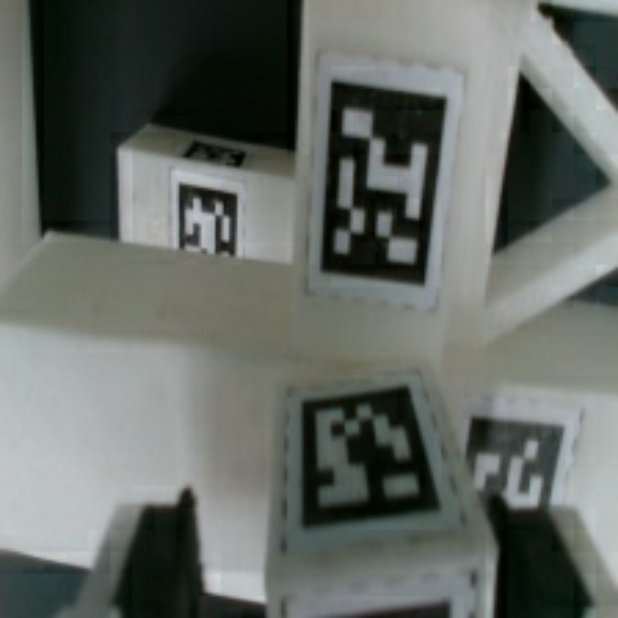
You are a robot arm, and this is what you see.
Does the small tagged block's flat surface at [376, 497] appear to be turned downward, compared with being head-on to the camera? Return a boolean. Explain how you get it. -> Normal (right, down, forward): x=-0.08, y=-0.91, z=-0.41
Result: false
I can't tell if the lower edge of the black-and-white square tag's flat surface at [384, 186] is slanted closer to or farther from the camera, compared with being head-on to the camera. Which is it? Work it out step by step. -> Normal (right, down, forward): x=0.00, y=0.40, z=-0.92
Result: farther
